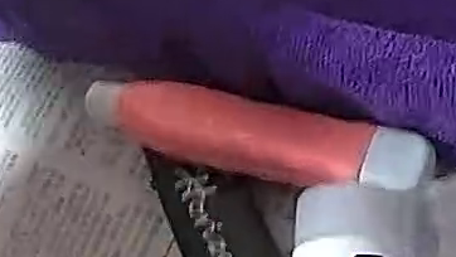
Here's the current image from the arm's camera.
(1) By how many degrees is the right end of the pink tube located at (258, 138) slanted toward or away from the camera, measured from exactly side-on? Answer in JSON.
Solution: {"direction": "toward", "degrees": 24}
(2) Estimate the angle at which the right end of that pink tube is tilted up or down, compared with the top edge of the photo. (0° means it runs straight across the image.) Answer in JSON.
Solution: {"direction": "down", "degrees": 12}
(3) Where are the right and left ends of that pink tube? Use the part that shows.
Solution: (432, 171) and (86, 100)
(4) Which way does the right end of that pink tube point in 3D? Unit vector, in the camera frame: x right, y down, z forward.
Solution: (0.89, 0.17, -0.43)
